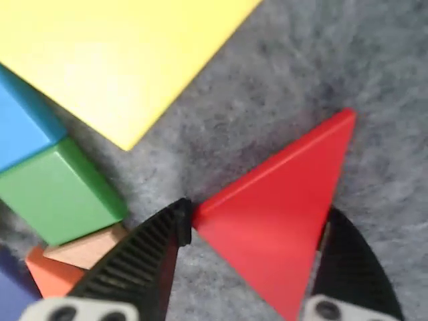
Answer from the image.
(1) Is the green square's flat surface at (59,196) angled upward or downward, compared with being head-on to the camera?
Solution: Down
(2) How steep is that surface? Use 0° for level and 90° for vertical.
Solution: 2 deg
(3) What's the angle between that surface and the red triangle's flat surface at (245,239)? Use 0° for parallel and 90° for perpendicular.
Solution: 0 deg
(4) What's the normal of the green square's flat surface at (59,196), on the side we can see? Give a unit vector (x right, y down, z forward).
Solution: x=-0.03, y=0.52, z=-0.85
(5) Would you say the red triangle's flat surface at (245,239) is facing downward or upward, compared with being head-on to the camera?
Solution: Down
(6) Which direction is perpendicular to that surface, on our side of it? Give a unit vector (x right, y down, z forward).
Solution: x=-0.04, y=0.52, z=-0.85
